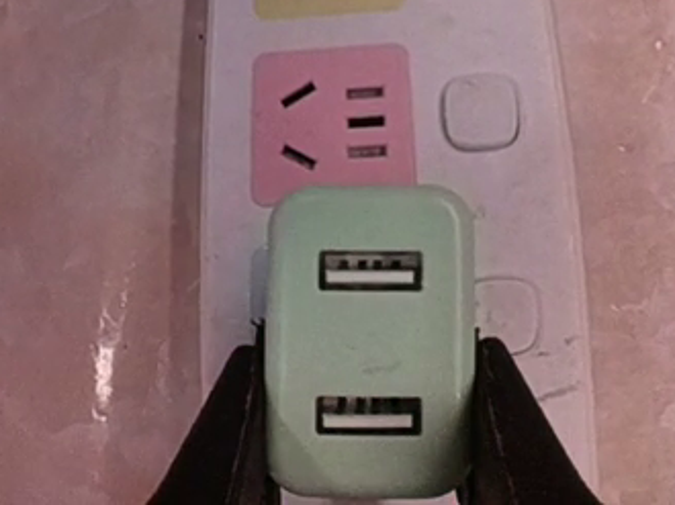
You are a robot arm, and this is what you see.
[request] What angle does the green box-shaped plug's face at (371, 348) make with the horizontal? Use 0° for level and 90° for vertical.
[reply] 5 degrees
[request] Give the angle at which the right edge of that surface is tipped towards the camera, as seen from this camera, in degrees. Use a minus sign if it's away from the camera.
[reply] 0
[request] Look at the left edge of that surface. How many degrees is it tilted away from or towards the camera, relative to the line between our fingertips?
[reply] away by 1 degree
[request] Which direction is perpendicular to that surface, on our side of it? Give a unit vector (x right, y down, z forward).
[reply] (-0.05, -0.07, -1.00)
